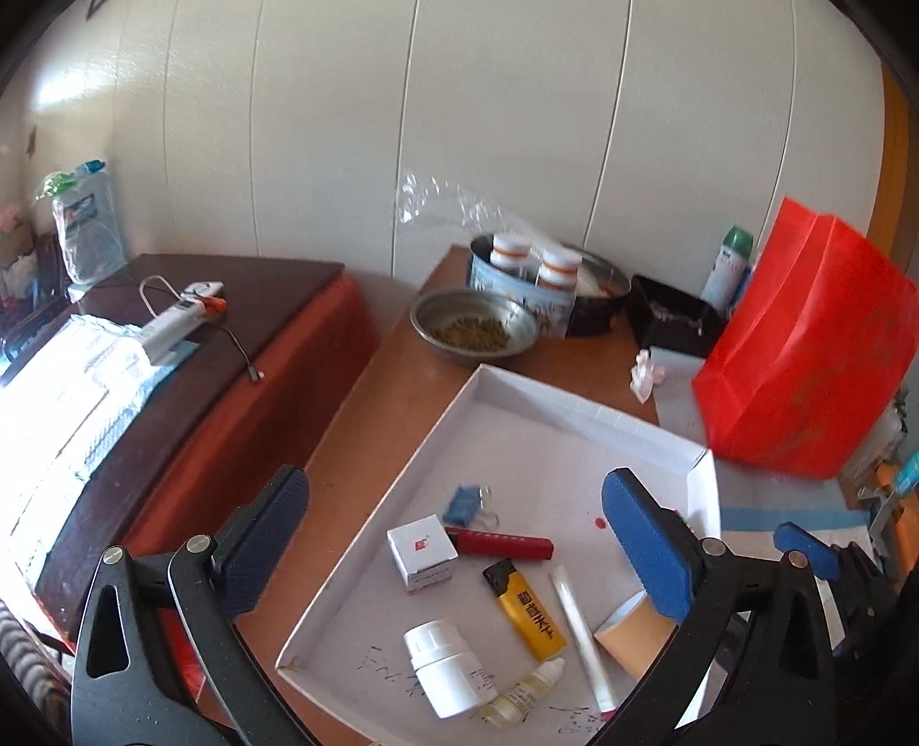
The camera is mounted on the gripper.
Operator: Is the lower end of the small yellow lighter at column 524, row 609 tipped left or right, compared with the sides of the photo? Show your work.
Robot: Ends: lower column 555, row 654; upper column 494, row 563
Result: right
